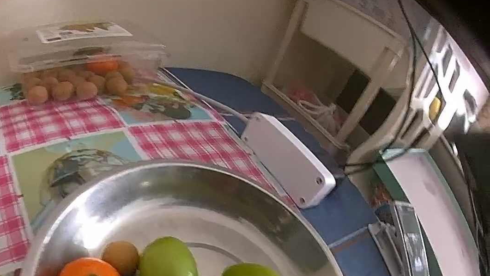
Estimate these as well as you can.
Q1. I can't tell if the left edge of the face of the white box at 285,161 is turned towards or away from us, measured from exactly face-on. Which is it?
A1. Away

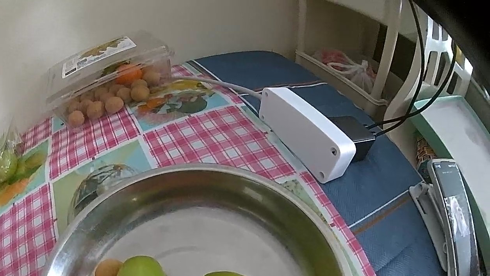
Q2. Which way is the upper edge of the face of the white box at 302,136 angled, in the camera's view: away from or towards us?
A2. Towards

